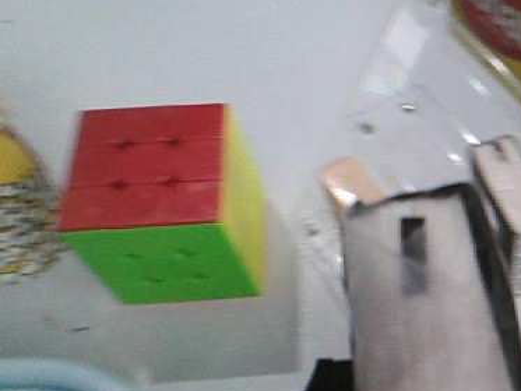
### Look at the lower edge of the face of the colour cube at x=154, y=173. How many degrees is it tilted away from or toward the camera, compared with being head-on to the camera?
44 degrees toward the camera

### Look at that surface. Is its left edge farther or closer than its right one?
farther

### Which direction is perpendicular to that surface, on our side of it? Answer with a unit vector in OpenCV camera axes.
(-0.17, -0.64, -0.75)

